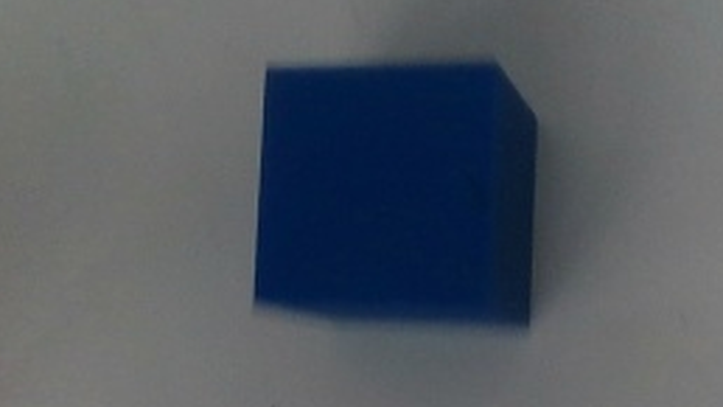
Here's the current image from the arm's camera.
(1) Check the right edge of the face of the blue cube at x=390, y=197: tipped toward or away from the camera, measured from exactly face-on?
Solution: toward
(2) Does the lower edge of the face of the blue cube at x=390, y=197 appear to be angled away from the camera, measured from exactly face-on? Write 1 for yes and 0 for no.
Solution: 0
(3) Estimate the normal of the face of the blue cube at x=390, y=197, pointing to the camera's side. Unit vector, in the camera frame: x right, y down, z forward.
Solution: [-0.34, -0.18, -0.92]
